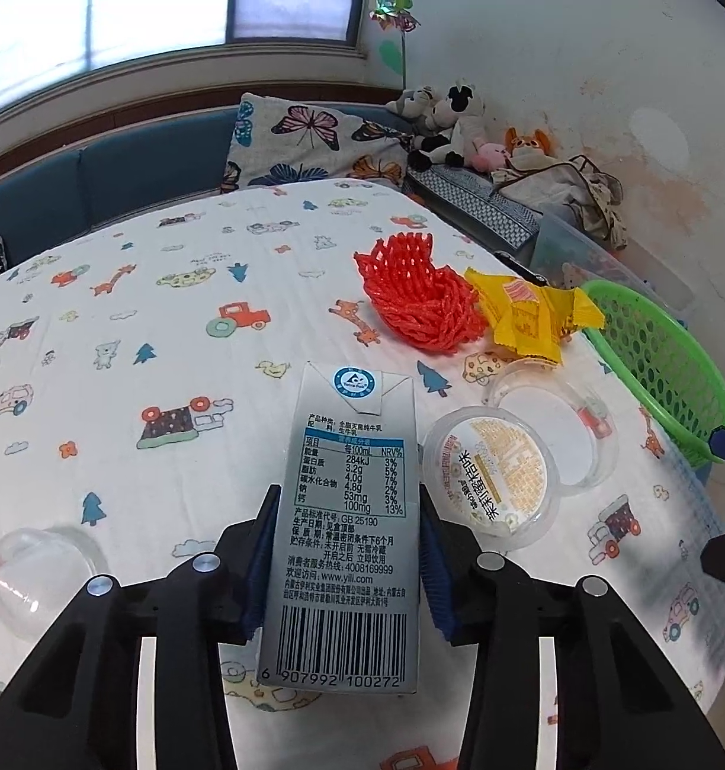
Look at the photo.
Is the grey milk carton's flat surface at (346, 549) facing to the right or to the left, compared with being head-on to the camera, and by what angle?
7 degrees to the right
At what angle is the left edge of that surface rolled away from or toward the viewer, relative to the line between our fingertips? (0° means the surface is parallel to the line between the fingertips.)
5 degrees toward the viewer
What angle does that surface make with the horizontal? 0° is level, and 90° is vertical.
1 degree
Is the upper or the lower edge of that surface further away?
the upper edge
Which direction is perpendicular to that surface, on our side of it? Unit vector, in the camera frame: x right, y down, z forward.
[0.15, -0.64, -0.76]
